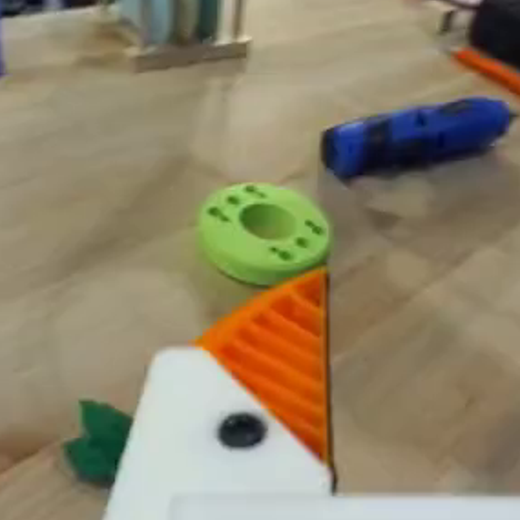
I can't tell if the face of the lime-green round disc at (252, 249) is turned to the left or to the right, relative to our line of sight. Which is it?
to the right
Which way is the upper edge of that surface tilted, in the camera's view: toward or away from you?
away from me
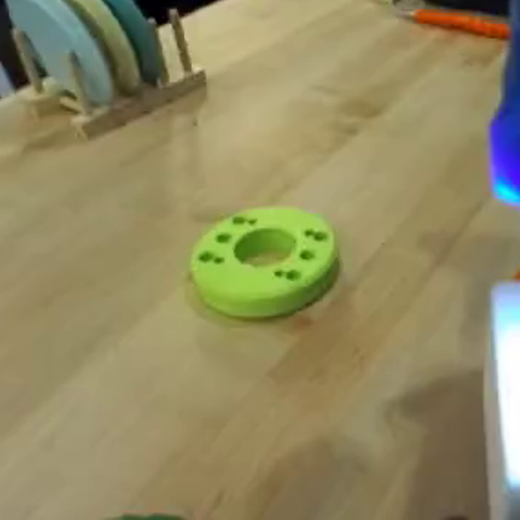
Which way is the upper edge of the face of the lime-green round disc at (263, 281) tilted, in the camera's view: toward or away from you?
away from me
